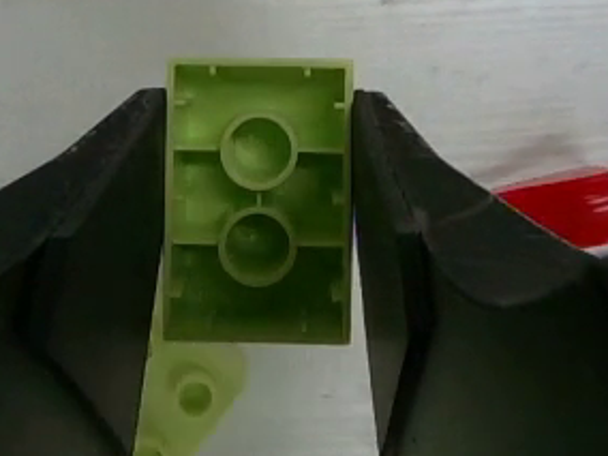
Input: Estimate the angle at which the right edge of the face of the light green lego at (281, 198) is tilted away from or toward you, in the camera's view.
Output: Toward by 4 degrees.
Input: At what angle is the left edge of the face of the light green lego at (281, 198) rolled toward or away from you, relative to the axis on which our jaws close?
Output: Away by 2 degrees.
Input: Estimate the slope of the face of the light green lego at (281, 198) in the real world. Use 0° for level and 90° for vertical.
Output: 6 degrees.
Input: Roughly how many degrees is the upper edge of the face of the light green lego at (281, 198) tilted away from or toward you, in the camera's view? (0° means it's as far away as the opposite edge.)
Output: Toward by 1 degree.
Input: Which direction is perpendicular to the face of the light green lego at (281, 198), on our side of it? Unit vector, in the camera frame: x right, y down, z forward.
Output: x=-0.04, y=0.05, z=-1.00
